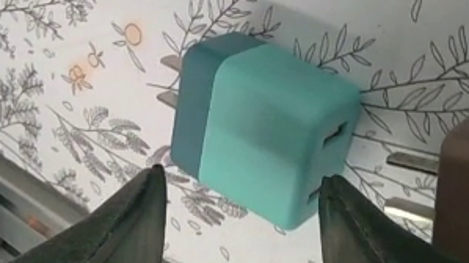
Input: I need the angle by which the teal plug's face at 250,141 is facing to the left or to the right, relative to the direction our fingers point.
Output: 39 deg left
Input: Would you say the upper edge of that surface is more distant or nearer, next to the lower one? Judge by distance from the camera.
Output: nearer
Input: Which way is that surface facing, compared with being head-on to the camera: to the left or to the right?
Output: left
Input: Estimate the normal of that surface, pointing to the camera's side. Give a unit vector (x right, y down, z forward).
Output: (-0.60, 0.31, -0.74)
